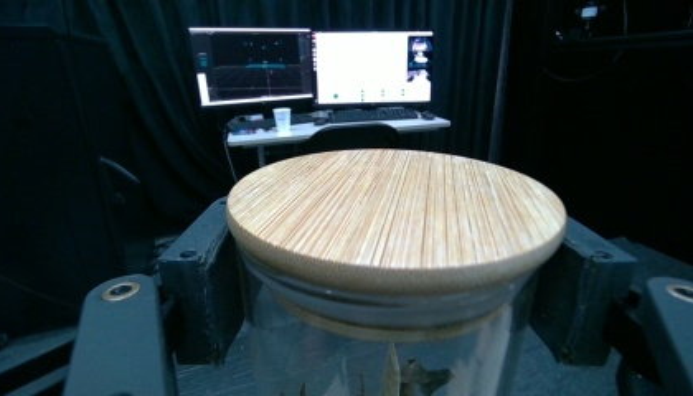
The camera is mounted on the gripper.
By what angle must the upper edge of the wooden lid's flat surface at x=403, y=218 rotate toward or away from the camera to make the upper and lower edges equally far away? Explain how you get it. Normal (right, down, forward): [0.01, -0.91, -0.41]
Result: Turn it 63° toward the camera.
